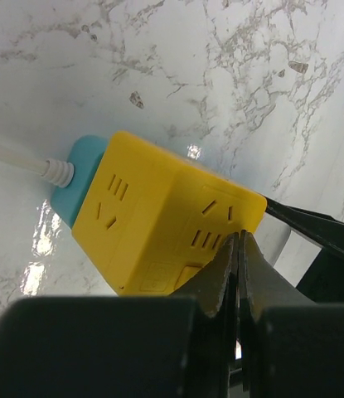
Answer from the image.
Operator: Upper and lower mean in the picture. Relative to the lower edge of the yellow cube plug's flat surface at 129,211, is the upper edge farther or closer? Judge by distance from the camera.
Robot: Farther
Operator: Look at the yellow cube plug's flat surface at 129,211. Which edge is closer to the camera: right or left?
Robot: Right
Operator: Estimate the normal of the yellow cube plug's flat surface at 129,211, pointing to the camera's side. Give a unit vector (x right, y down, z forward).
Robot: (-0.72, -0.23, -0.66)
